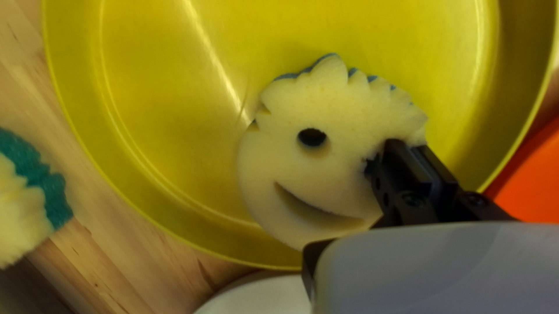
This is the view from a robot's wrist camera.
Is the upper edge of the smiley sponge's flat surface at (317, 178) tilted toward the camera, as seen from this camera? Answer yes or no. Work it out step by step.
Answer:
Normal (right, down, forward): (-0.18, 0.37, -0.91)
Result: Yes
